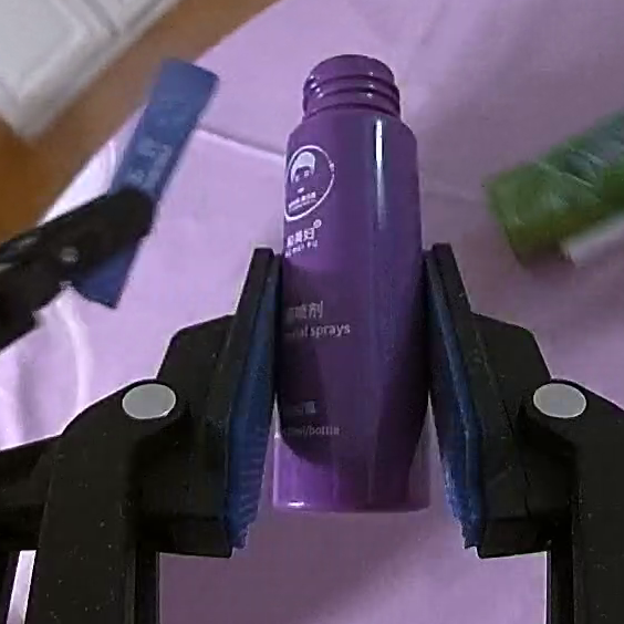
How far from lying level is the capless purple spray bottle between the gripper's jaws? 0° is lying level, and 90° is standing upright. 15°
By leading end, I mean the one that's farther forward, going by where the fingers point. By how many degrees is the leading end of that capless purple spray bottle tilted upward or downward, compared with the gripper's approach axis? 45° up
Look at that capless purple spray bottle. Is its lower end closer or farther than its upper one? Closer
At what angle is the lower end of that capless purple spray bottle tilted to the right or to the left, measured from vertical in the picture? 0°
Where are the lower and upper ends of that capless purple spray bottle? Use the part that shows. x=353, y=512 and x=351, y=54
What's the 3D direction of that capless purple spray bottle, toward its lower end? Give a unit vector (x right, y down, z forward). [-0.02, 0.97, -0.23]
